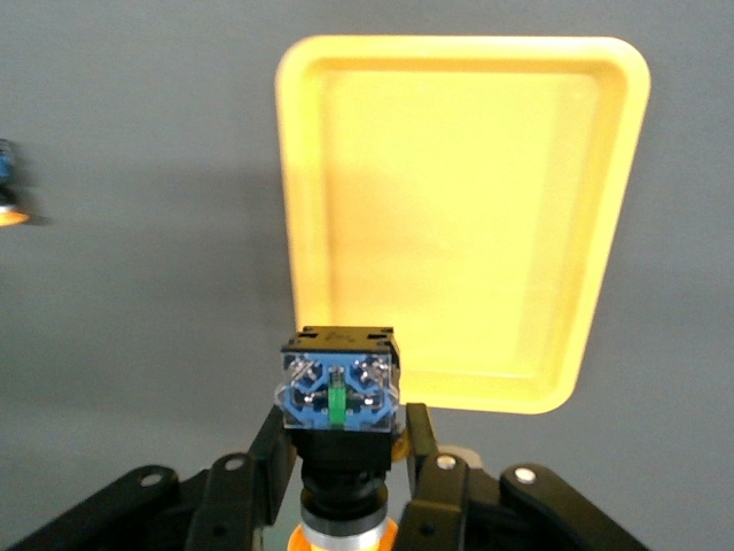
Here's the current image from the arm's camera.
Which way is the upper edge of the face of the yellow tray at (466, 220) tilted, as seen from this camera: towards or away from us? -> Towards.
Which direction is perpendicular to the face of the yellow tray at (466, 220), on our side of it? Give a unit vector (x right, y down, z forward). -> (-0.12, 0.44, -0.89)
